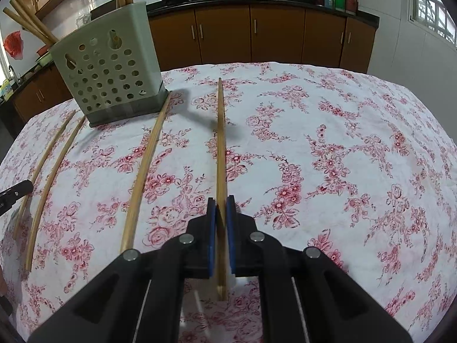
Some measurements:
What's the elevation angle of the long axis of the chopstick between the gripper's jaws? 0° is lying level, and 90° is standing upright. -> 0°
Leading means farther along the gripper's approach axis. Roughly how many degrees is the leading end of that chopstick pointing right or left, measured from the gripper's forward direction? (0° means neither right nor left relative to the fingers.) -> 0°
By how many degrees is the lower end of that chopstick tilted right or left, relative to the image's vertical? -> 0°
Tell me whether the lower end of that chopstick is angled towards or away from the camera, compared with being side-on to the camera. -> towards the camera
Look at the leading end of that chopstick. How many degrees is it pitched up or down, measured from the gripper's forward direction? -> 35° up
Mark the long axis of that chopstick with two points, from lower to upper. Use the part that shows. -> column 222, row 300 and column 220, row 77
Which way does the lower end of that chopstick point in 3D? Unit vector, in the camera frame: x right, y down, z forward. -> (0.03, 0.80, -0.59)
